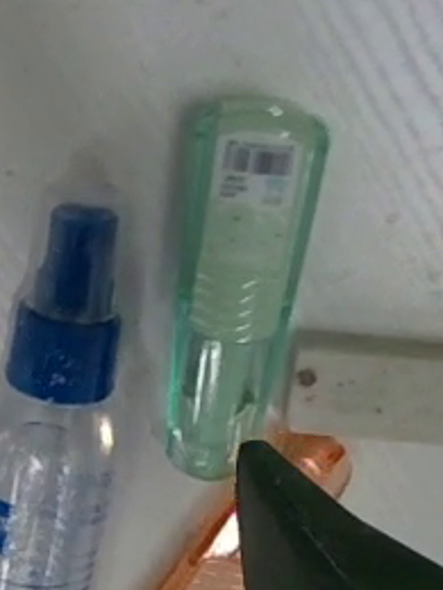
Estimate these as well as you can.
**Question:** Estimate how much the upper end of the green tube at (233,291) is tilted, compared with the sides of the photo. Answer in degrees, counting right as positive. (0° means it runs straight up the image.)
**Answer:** 9

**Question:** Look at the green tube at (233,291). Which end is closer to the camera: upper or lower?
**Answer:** the upper end

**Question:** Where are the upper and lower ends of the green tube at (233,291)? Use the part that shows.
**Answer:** (264,98) and (204,478)

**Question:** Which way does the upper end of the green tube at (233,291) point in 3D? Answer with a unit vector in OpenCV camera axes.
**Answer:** (0.14, -0.92, -0.36)

